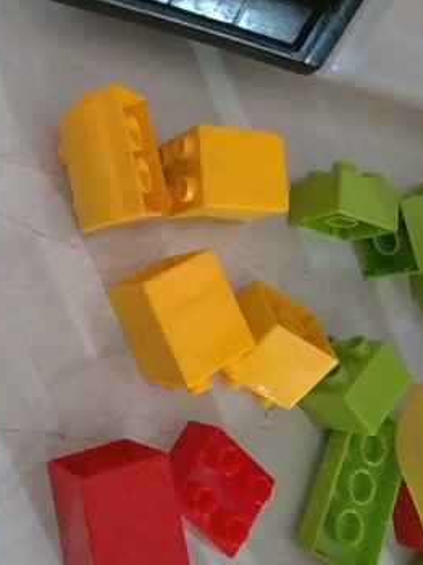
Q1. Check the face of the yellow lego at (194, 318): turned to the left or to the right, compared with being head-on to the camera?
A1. right

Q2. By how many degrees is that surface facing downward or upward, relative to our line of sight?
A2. 2° up

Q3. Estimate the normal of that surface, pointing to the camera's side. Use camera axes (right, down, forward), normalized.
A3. [0.52, -0.08, -0.85]

